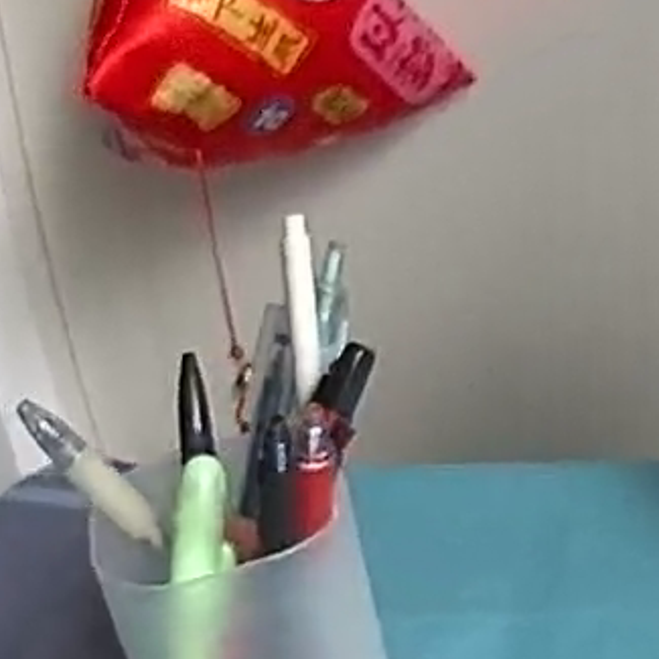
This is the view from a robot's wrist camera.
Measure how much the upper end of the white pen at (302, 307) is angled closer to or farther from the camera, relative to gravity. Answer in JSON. {"direction": "farther", "degrees": 16}
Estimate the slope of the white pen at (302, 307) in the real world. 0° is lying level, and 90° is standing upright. 73°.
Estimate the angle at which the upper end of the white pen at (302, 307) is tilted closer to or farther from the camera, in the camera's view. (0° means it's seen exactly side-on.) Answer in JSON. {"direction": "closer", "degrees": 4}
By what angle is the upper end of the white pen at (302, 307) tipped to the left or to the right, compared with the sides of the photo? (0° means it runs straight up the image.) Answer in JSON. {"direction": "left", "degrees": 5}
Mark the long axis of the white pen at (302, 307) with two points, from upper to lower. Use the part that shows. (294, 211) and (311, 402)
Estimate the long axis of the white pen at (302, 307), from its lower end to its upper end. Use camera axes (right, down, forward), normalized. [-0.10, -0.99, -0.10]
